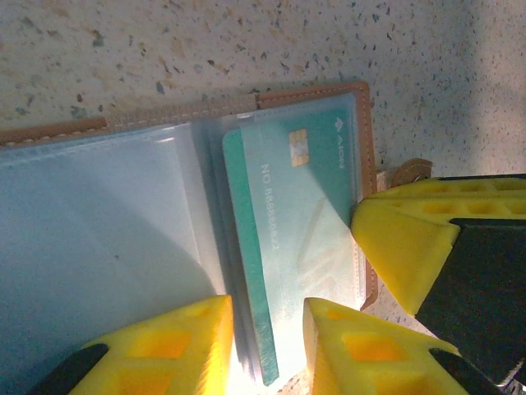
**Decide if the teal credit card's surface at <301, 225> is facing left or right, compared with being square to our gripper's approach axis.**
right

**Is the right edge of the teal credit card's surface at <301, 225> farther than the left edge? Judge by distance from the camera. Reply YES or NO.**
YES

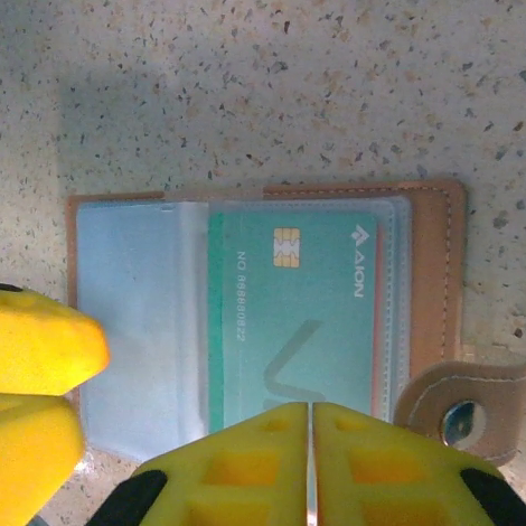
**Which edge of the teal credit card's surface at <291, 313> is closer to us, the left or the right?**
right

